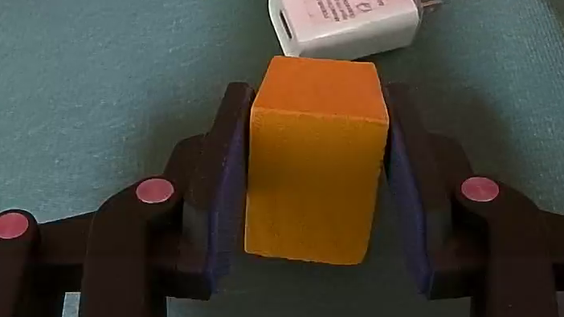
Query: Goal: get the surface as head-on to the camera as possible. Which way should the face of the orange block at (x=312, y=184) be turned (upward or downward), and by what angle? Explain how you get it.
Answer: Normal (right, down, forward): [-0.14, 0.49, -0.86]
Result: turn it up by 32°
